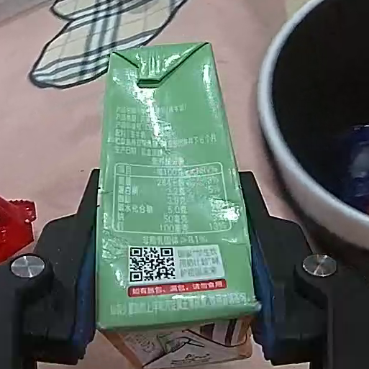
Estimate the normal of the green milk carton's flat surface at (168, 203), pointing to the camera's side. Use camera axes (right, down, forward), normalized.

[-0.01, -0.54, -0.84]

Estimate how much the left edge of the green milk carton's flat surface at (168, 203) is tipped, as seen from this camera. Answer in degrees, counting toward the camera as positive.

-2

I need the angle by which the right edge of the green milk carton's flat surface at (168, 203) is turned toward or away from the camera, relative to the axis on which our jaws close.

2° toward the camera

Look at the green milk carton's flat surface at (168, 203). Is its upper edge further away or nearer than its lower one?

Further away

